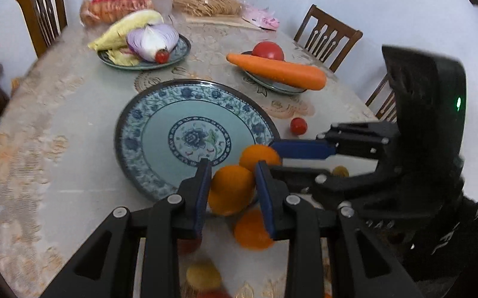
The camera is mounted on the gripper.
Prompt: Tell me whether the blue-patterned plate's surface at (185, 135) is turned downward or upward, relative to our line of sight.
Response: Upward

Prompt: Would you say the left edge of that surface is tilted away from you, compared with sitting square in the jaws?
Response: No

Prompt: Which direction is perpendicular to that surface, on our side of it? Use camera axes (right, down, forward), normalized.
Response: x=0.32, y=-0.55, z=-0.77

